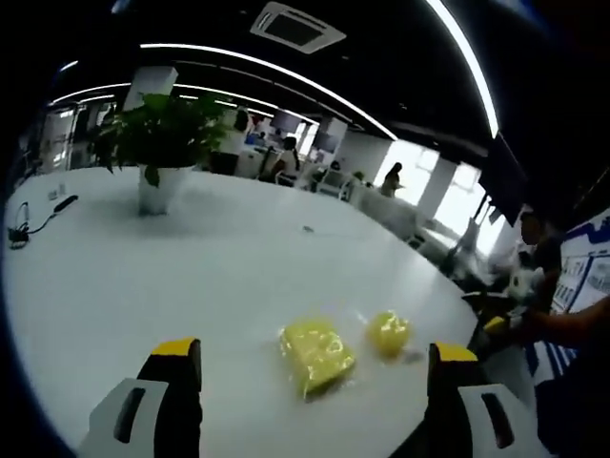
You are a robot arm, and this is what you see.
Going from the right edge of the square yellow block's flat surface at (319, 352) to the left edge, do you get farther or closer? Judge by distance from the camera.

Closer

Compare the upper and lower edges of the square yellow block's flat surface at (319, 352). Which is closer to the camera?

Lower

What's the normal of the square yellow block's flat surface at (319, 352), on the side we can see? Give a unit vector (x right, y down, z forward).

(0.35, -0.85, -0.39)

